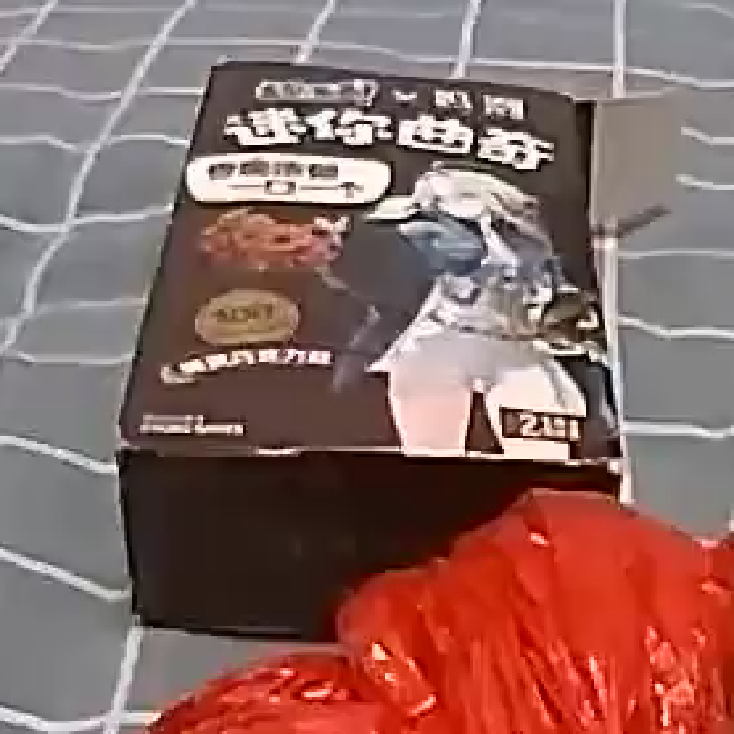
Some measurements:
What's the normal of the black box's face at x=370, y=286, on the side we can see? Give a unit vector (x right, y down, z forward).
(0.04, -0.80, -0.60)
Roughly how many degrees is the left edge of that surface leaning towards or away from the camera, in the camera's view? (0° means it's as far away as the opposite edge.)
Towards by 5°
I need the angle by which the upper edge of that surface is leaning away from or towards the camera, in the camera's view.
Away by 56°
